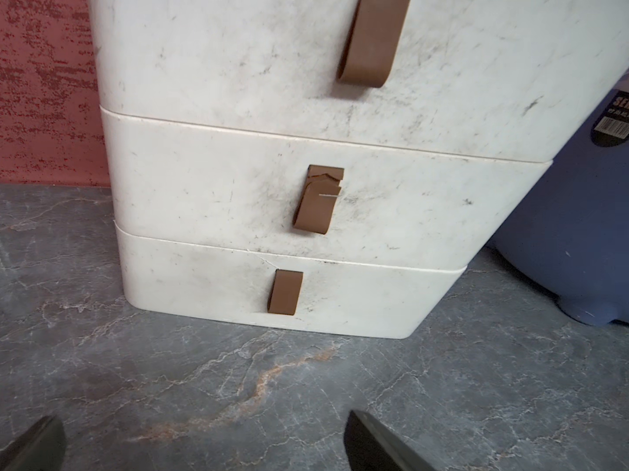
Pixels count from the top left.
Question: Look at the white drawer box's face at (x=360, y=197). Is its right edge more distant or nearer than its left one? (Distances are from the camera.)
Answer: More distant

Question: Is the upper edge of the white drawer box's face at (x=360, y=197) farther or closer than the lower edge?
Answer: Closer

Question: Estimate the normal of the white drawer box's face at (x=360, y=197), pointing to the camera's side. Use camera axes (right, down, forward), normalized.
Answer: (0.24, 0.58, -0.78)

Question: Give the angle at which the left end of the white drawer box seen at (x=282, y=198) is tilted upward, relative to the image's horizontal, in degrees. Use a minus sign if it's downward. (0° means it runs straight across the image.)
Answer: 7

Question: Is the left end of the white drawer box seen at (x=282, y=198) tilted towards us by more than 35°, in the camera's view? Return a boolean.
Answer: False

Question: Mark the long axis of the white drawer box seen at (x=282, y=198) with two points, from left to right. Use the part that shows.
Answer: (x=100, y=175) and (x=527, y=229)

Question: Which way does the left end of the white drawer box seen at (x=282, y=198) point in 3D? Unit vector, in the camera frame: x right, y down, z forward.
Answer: (-0.93, -0.13, -0.34)

